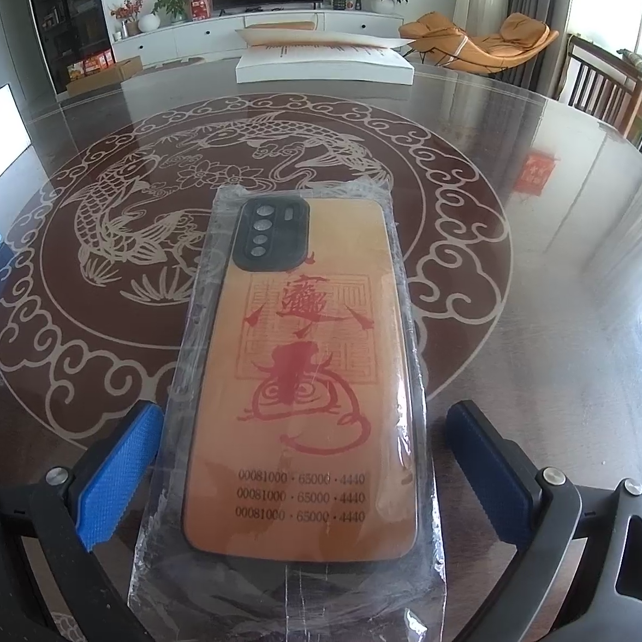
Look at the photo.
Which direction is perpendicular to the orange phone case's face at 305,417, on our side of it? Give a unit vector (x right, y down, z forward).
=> (0.03, -0.55, -0.84)
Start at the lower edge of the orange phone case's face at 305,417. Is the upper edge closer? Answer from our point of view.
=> no
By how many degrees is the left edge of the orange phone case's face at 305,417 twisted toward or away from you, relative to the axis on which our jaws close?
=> 2 degrees away
